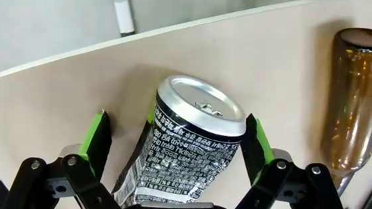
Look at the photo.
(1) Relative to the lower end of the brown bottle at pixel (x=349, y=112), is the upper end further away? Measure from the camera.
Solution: No
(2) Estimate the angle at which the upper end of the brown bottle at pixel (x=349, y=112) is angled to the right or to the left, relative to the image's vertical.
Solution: 6 degrees right
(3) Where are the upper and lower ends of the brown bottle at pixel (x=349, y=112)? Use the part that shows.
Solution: (x=351, y=28) and (x=333, y=193)
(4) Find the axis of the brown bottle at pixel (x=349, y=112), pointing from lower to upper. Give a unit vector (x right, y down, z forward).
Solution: (-0.22, -0.87, -0.44)
